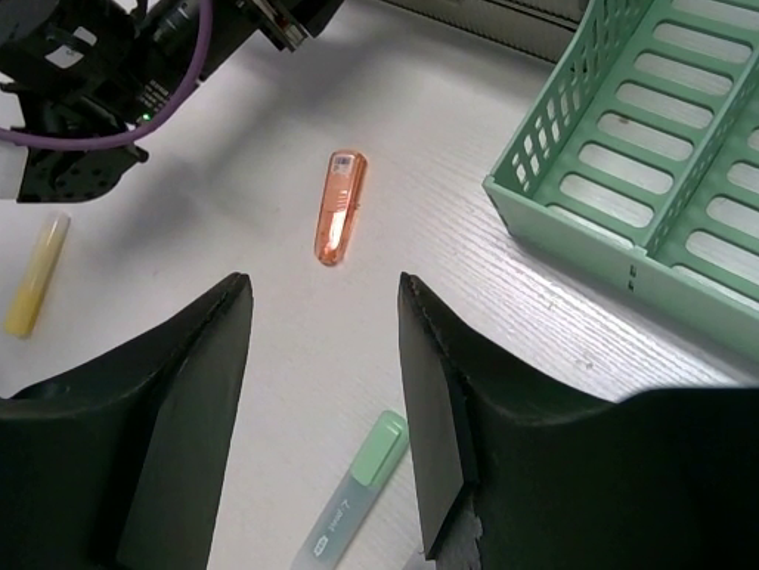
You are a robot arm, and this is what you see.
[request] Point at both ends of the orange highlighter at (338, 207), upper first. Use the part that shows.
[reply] (350, 150) and (326, 265)
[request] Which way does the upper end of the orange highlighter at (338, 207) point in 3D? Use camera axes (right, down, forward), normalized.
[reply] (0.19, -0.98, 0.04)
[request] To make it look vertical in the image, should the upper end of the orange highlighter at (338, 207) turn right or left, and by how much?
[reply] Turn it 12° left
